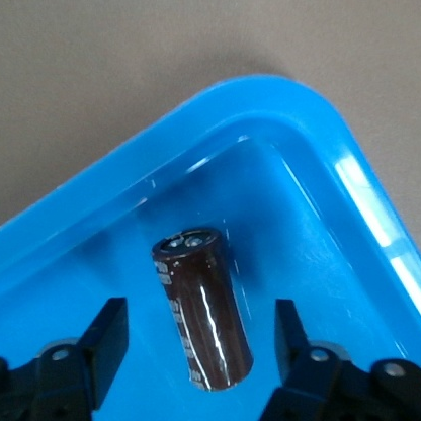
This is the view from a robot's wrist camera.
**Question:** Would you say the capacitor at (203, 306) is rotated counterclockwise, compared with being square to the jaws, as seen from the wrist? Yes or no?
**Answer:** yes

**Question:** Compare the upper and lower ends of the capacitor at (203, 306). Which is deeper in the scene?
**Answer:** lower

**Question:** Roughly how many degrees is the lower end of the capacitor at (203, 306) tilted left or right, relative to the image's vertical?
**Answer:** 13 deg right

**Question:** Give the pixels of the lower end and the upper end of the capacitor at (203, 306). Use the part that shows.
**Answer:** (222, 390) and (185, 230)

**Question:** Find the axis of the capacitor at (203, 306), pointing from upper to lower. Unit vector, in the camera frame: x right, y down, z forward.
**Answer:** [0.21, 0.95, 0.23]

